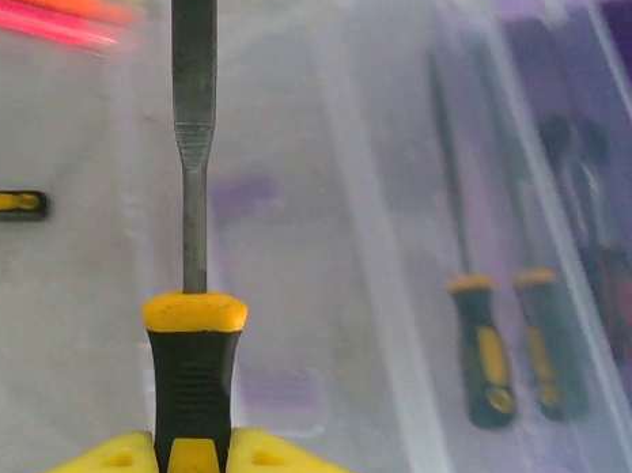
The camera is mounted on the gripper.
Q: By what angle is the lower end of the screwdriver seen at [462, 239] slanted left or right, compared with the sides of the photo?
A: 10° right.
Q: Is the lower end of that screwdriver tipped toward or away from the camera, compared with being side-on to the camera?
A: Toward the camera.
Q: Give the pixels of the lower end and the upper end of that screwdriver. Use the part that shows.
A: [494, 427] and [429, 56]
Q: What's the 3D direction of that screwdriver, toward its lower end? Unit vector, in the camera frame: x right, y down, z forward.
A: [0.02, 0.84, -0.54]
